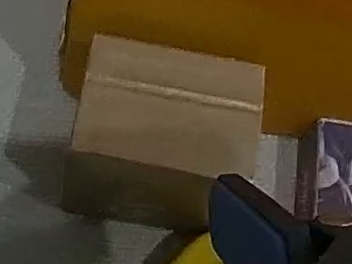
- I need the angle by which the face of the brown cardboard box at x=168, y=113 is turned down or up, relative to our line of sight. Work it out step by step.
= Normal (right, down, forward): (0.16, -0.36, -0.92)
Result: Up by 23°.
